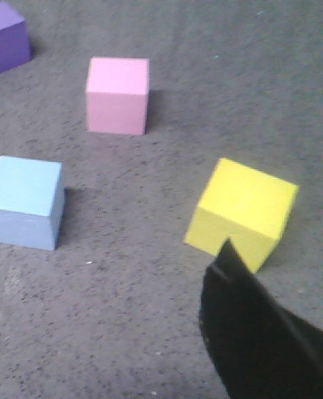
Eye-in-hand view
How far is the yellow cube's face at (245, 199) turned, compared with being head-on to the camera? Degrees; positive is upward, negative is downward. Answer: 37
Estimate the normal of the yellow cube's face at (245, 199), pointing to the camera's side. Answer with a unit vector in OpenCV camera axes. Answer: x=0.15, y=-0.57, z=-0.81
